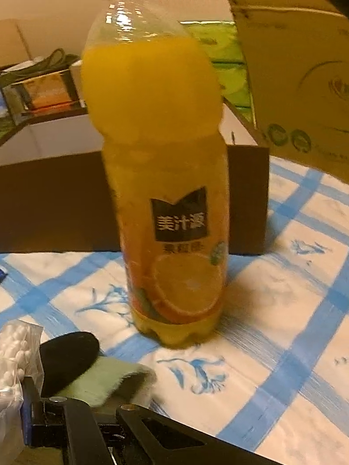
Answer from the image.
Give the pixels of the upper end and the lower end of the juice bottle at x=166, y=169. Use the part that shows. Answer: x=121, y=1 and x=176, y=346
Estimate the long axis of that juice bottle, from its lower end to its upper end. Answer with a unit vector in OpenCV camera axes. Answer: [-0.05, -0.90, -0.44]
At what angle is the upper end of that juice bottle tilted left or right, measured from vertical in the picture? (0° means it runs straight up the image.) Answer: Left by 9 degrees.
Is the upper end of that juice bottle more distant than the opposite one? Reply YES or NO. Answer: NO
